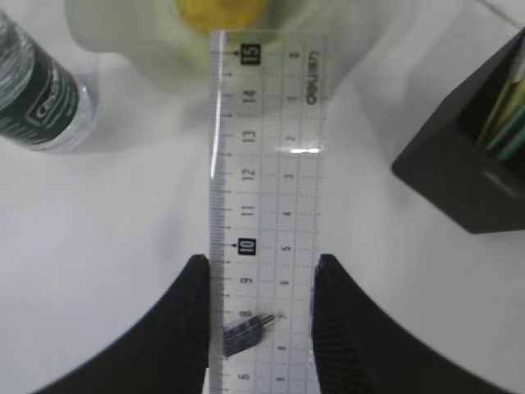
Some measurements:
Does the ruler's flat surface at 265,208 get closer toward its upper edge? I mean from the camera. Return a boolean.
true
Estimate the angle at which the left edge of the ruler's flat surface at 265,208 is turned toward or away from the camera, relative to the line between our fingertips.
4 deg away
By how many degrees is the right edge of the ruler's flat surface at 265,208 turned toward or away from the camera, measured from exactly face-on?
2 deg toward
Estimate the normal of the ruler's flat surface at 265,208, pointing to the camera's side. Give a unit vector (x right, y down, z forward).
[-0.04, 0.24, -0.97]
